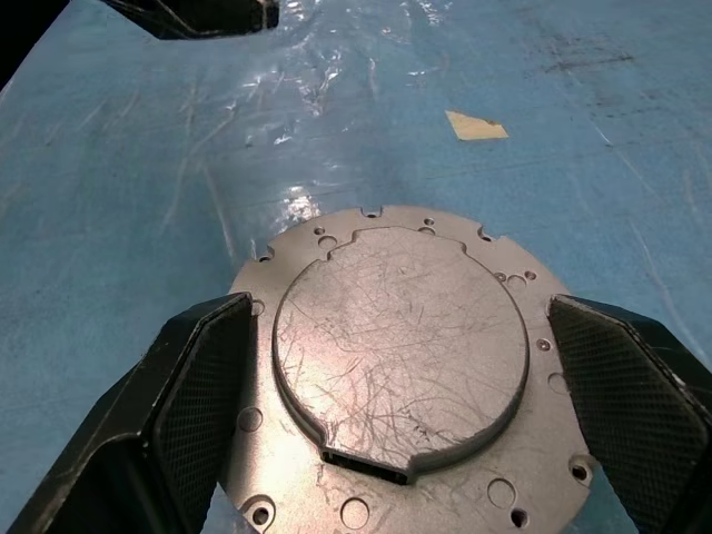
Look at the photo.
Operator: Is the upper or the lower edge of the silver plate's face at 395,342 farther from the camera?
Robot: The upper edge.
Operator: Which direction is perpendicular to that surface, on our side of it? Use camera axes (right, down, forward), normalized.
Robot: (0.00, -0.66, -0.75)
